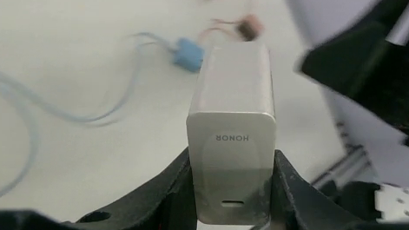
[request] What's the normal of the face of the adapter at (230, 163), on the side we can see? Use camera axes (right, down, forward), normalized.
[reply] x=-0.08, y=0.53, z=-0.84
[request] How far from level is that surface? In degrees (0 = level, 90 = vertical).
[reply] 63°
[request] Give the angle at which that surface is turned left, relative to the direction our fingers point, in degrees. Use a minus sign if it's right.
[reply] -2
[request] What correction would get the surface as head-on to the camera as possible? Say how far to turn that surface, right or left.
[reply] turn it right by 1°
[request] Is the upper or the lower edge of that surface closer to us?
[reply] upper
